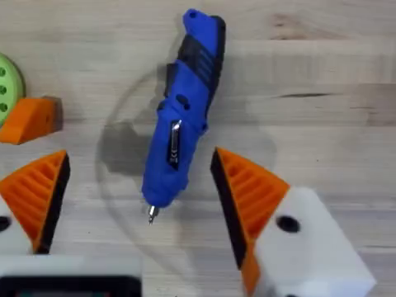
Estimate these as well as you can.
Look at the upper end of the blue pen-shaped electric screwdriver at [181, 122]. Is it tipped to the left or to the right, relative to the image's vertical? to the right
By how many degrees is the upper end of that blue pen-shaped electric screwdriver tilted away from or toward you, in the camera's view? 0 degrees
